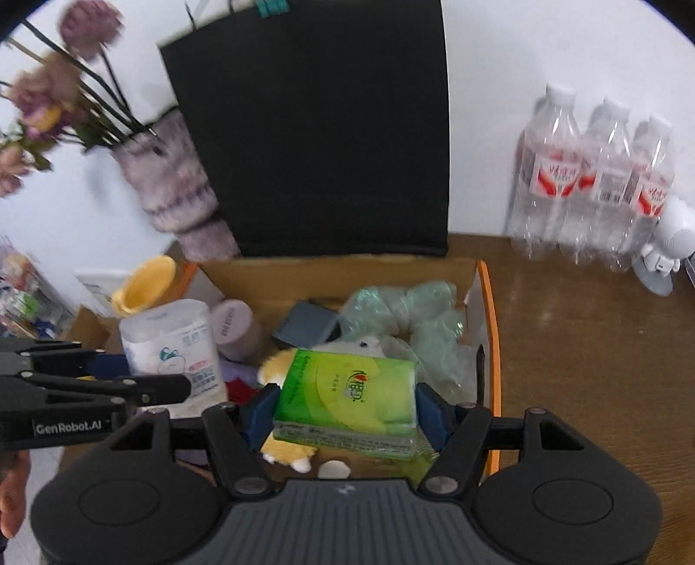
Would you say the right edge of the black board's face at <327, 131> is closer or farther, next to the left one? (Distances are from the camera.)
Closer
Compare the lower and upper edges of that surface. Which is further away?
The lower edge
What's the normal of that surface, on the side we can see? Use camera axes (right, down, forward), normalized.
(-0.26, 0.74, -0.62)
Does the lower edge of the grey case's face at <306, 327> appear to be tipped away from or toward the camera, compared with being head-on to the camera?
Toward the camera
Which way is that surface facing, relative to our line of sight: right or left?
Left
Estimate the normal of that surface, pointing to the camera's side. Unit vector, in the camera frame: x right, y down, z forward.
(-0.17, -0.67, -0.72)
